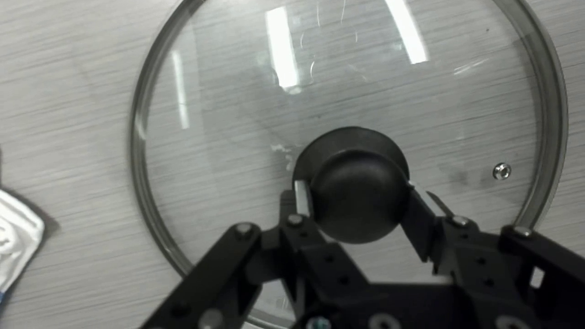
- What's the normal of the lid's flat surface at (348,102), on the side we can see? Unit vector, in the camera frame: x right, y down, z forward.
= (-0.03, 0.29, -0.96)
